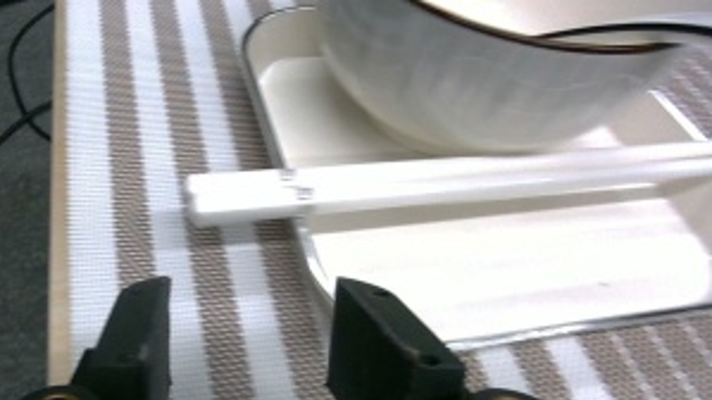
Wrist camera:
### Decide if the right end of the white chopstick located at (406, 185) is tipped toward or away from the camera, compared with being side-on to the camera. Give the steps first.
Ends: right (711, 161); left (188, 202)
Axis, left to right (right, down, forward): [0.90, -0.06, 0.42]
Result: Away from the camera.

